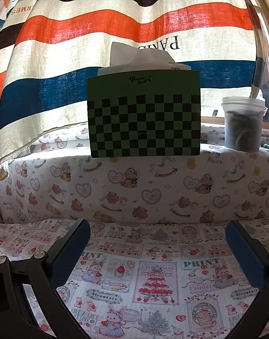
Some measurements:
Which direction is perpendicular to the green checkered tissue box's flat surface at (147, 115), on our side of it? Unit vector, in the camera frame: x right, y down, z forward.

x=-0.15, y=0.33, z=-0.93

